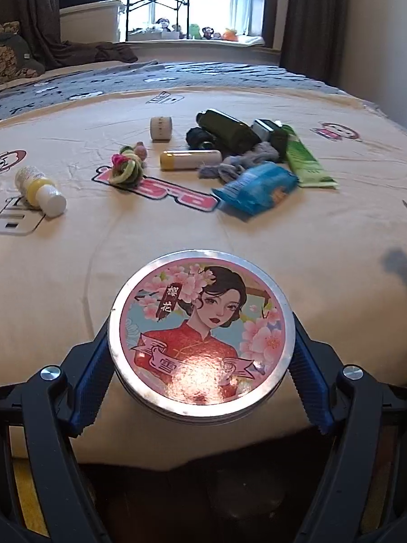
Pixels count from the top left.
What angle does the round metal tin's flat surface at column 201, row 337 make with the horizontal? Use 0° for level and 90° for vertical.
7°.
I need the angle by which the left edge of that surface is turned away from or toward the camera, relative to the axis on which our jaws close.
2° toward the camera.
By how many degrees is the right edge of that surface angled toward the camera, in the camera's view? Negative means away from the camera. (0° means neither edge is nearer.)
-2
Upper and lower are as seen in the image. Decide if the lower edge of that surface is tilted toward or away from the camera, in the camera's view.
Toward the camera.
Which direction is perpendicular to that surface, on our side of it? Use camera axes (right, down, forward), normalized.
[0.05, -0.56, -0.83]
